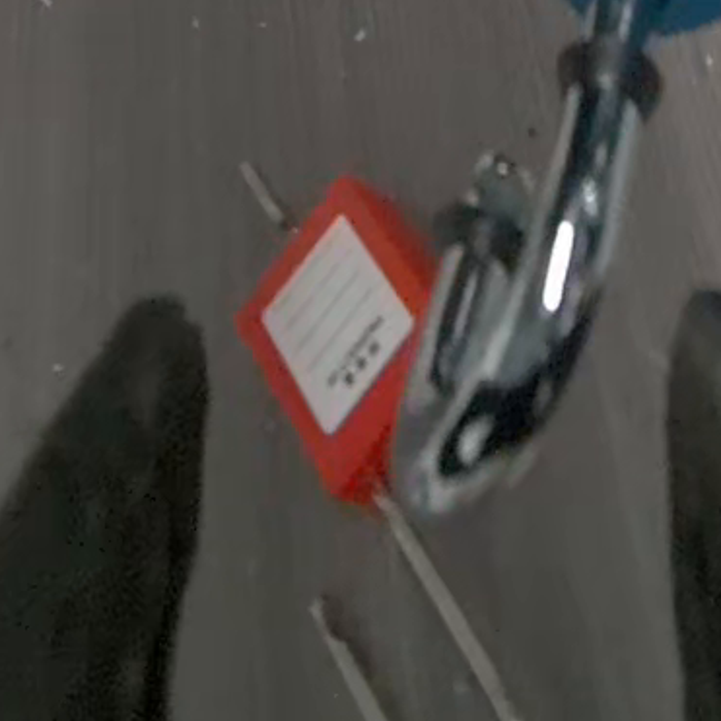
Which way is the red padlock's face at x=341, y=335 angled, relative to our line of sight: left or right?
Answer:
left
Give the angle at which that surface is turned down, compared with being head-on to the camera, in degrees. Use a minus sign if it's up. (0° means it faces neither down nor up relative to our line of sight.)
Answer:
-12
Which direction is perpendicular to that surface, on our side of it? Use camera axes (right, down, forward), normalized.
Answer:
x=-0.58, y=-0.15, z=-0.80
